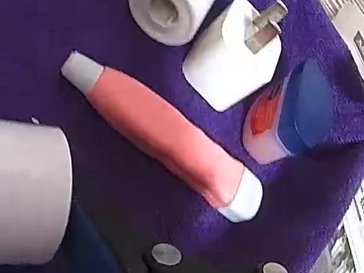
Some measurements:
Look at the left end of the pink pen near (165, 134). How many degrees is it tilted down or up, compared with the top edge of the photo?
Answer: up by 38 deg
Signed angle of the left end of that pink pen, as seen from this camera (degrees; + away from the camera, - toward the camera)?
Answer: -20
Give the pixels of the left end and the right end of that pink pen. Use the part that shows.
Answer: (66, 60) and (258, 211)
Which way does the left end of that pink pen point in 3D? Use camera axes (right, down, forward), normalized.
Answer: (-0.75, -0.56, -0.34)
